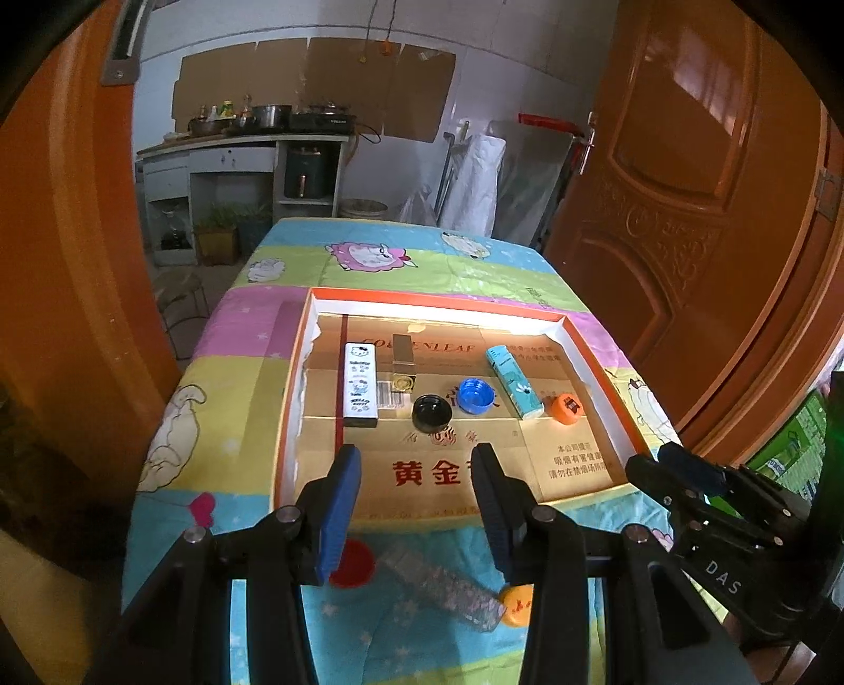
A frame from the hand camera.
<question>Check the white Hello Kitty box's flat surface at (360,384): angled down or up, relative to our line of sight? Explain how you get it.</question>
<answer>Normal (right, down, forward): [0.21, -0.72, -0.66]
Result: Up.</answer>
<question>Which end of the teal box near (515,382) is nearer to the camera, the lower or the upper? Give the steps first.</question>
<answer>Ends: upper (492,346); lower (536,419)
Axis, lower to upper (right, down, forward): [-0.31, -0.68, 0.67]
Result: Lower.</answer>
